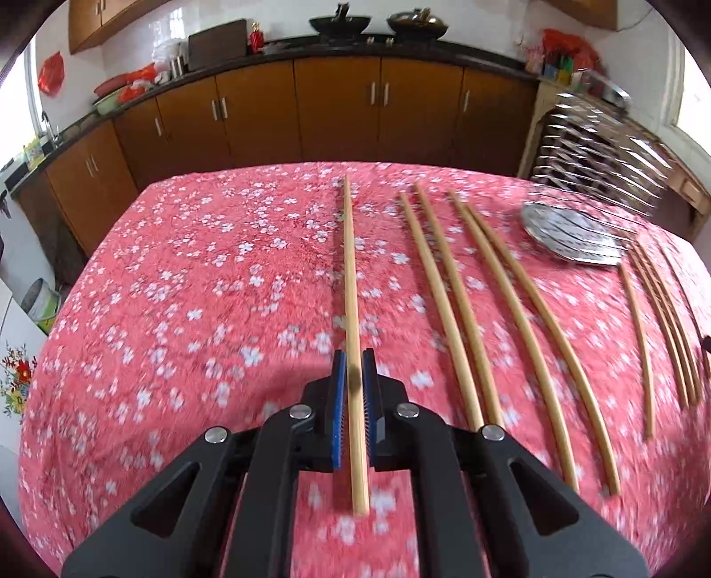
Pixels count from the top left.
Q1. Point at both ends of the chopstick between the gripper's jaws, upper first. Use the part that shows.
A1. x=346, y=174 and x=360, y=515

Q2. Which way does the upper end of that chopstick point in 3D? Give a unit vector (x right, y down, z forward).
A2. [-0.04, -0.78, 0.63]

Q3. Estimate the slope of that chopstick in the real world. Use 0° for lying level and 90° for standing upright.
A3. 0 degrees

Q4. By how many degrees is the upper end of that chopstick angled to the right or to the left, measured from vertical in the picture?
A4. To the left by 2 degrees

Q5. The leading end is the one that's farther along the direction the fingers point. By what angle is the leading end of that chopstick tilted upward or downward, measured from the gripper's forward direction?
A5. Upward by 36 degrees

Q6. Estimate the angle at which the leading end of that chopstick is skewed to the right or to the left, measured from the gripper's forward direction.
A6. To the left by 2 degrees

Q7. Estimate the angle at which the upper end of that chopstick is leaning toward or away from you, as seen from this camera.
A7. Away from me by 42 degrees

